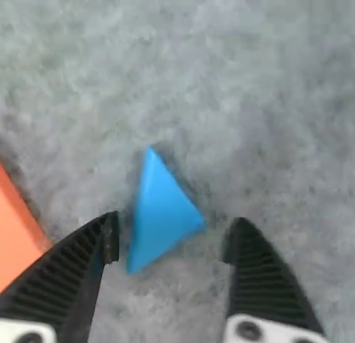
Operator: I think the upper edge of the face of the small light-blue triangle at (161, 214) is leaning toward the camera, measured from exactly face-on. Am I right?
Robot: yes
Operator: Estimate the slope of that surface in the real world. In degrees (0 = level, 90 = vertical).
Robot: 1 deg
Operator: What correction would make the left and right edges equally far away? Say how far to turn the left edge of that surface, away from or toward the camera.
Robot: turn it 16 deg away from the camera
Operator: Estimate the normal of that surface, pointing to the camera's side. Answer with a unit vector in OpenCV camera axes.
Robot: [0.30, 0.31, -0.90]
